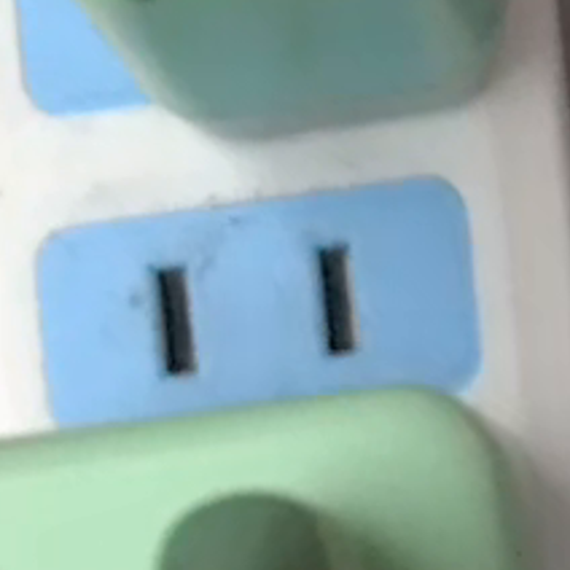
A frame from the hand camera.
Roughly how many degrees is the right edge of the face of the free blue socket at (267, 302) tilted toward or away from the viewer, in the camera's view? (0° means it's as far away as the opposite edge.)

Toward by 7°

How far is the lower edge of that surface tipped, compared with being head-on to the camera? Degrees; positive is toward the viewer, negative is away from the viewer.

6

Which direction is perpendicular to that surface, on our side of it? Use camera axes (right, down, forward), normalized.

x=-0.11, y=-0.10, z=-0.99

